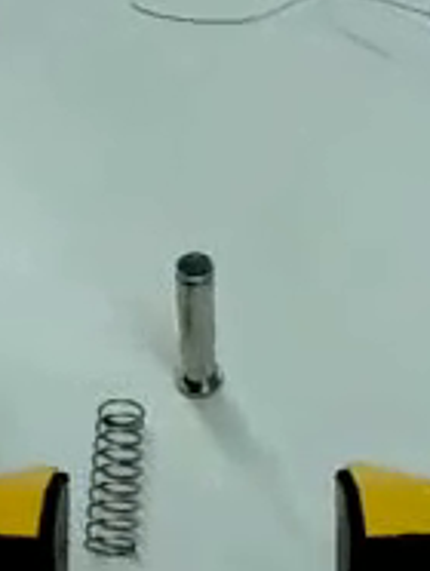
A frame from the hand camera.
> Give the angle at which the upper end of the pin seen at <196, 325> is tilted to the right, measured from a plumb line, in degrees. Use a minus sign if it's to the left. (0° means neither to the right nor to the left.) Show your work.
Ends: upper <192, 253>; lower <200, 397>
Axis, lower to upper (right, down, forward): x=-0.01, y=-0.69, z=-0.72
Up: x=-0.01, y=-0.70, z=-0.72
Result: -1
